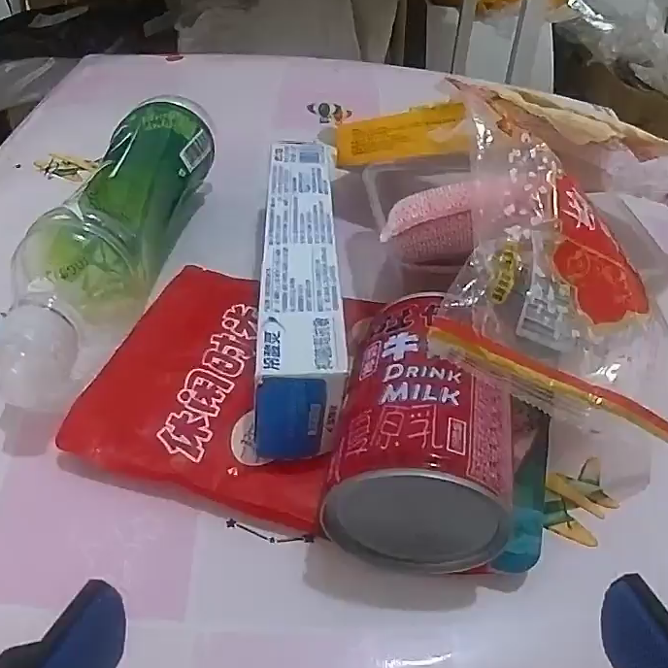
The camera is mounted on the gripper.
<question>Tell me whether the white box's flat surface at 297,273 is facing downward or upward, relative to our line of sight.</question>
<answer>upward</answer>
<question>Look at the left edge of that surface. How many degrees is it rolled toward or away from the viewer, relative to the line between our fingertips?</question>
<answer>toward the viewer by 5°</answer>
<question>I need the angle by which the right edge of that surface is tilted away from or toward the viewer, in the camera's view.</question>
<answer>away from the viewer by 2°</answer>
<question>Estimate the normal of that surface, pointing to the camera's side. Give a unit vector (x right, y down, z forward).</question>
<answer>x=0.06, y=-0.74, z=-0.67</answer>
